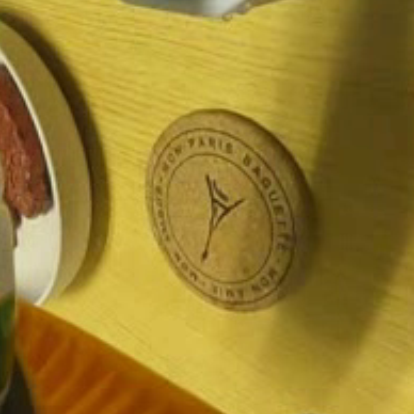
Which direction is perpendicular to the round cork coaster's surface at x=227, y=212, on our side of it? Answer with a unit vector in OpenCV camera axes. (-0.71, 0.33, -0.62)
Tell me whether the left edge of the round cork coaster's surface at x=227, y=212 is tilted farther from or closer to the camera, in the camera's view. farther from the camera
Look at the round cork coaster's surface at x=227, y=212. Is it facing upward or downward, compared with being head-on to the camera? downward
